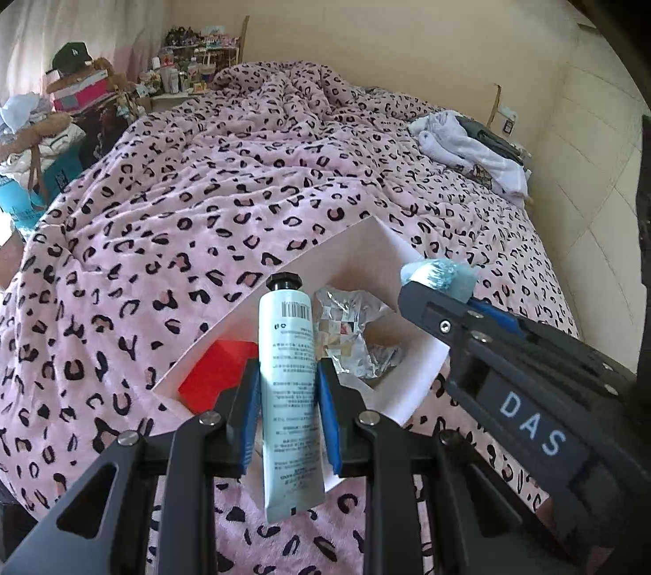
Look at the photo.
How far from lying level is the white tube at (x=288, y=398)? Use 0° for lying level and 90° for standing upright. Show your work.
Ends: lower (x=296, y=521); upper (x=281, y=273)
Axis, upper to lower (right, down, forward): x=0.10, y=0.93, z=-0.34
Up: x=0.24, y=-0.54, z=-0.81
Result: 12 deg
